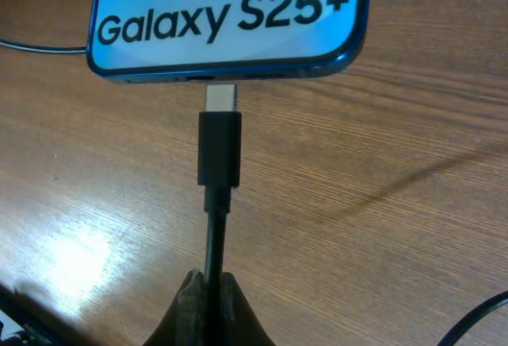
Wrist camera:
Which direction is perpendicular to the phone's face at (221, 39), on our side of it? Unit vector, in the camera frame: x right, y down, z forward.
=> [-0.28, -0.02, -0.96]
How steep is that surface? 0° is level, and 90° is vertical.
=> 5 degrees
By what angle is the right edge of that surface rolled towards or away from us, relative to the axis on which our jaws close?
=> Towards by 23 degrees
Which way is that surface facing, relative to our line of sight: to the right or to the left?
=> Left
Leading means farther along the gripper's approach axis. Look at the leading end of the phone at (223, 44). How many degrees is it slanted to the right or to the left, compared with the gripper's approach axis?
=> Left by 66 degrees
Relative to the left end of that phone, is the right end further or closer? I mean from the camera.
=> Closer
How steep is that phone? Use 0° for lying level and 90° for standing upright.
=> 2 degrees
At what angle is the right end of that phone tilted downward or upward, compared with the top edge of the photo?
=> Up by 1 degree
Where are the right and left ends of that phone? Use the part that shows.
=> (364, 42) and (85, 48)
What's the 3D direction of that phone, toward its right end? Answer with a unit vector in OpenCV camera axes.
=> [0.95, 0.14, -0.28]
